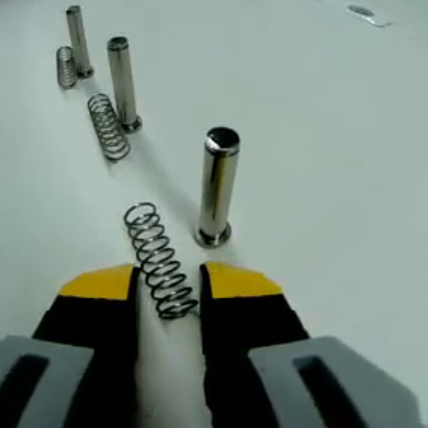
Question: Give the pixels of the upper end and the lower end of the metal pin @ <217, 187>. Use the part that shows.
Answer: <223, 127> and <210, 247>

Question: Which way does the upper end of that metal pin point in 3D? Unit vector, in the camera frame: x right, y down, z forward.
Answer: [0.06, -0.57, -0.82]

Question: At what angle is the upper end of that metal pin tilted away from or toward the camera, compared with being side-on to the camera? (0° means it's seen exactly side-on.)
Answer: toward by 53 degrees

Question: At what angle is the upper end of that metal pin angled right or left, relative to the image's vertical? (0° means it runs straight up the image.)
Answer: right by 6 degrees

